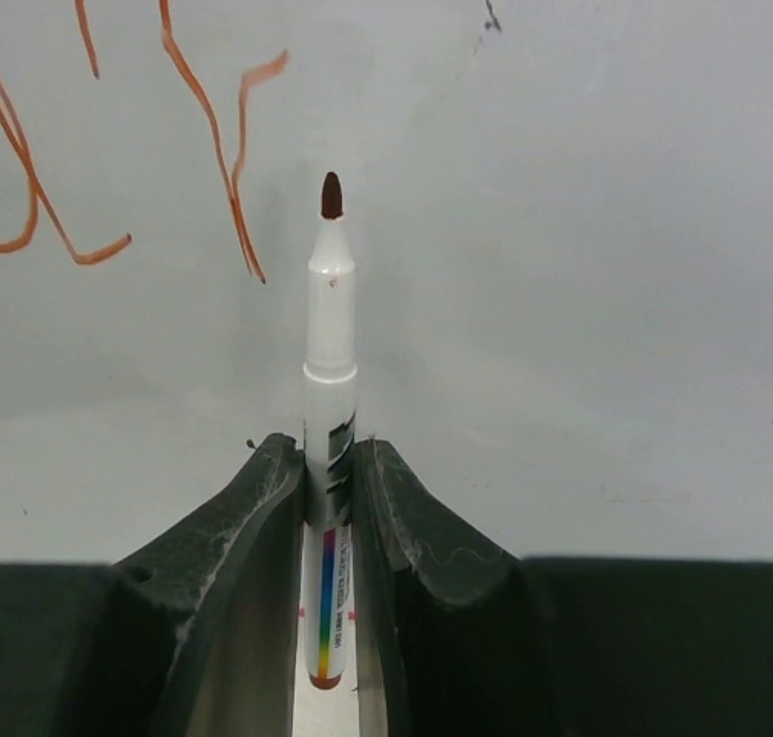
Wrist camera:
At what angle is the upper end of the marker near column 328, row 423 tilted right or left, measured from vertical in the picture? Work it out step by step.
Ends: upper column 332, row 172; lower column 324, row 688
Result: 1 degree right
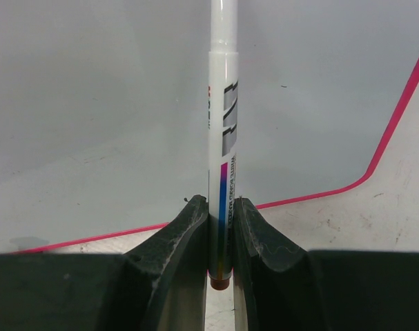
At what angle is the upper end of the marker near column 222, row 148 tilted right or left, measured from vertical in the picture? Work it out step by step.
Ends: upper column 225, row 0; lower column 219, row 289
Result: 1 degree right
